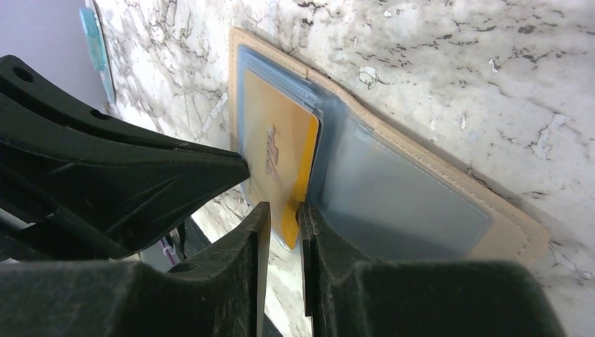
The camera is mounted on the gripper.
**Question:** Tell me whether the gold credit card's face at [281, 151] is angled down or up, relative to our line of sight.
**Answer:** Down

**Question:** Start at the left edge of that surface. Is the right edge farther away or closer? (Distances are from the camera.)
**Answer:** Closer

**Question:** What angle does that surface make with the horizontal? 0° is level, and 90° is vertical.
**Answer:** 2 deg

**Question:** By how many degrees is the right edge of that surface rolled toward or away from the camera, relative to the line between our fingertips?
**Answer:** Toward by 52 deg

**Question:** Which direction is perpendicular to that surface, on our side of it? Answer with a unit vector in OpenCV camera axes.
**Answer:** (-0.79, 0.26, -0.56)

